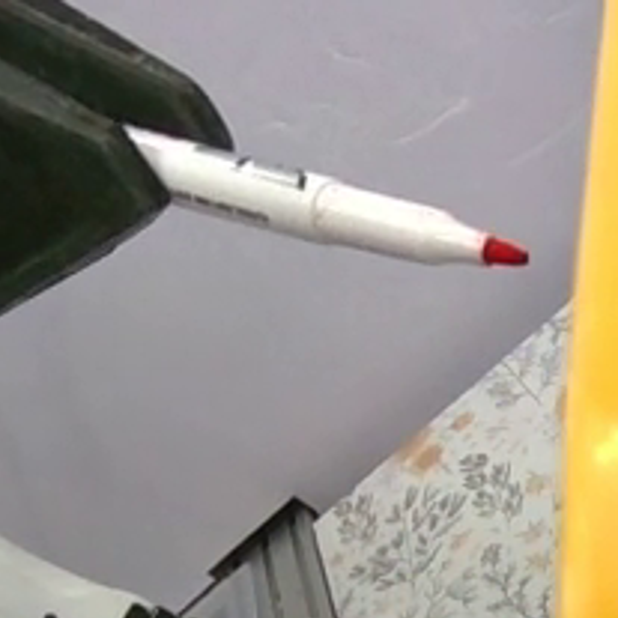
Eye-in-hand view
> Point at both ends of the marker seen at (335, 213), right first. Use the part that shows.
(526, 262) and (123, 158)
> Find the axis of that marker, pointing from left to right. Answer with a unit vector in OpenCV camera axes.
[0.76, 0.19, -0.63]
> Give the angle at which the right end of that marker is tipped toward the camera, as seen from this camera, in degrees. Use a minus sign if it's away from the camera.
39
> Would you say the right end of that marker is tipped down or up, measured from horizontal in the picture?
down
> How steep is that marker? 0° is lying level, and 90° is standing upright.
26°
